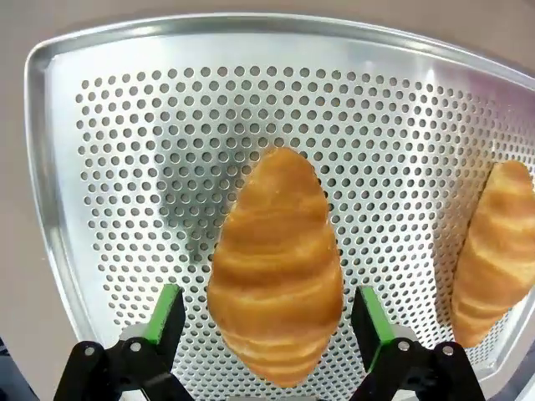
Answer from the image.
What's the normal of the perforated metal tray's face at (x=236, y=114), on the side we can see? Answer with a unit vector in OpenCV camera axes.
[0.09, 0.30, -0.95]
